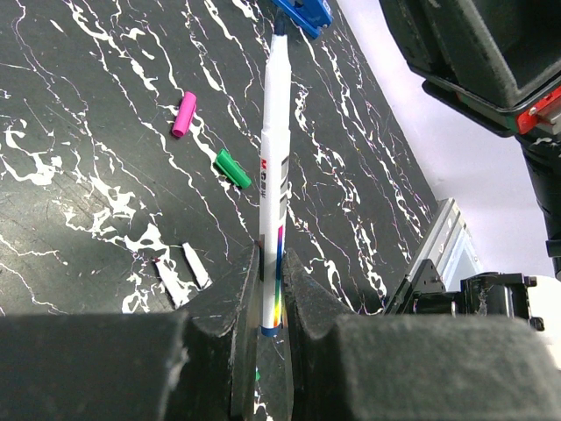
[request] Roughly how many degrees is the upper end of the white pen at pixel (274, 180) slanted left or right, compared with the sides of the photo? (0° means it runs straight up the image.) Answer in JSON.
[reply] {"direction": "right", "degrees": 2}
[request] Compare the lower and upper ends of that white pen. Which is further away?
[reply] lower
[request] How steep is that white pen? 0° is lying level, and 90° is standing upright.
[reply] 33°
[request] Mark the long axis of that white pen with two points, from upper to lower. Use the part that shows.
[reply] (279, 12) and (269, 335)
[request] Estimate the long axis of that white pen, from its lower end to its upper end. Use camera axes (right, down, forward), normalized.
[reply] (0.03, -0.91, -0.42)
